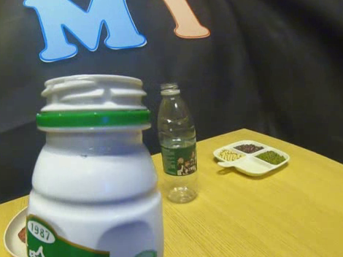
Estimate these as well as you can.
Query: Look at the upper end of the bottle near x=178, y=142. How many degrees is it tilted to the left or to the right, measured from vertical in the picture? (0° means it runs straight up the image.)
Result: 6° left
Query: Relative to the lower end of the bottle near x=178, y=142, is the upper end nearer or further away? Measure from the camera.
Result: nearer
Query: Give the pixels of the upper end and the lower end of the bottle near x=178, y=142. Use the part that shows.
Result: x=169, y=83 and x=182, y=202
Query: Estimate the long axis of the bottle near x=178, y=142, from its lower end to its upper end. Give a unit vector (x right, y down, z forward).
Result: [-0.09, -0.99, -0.11]
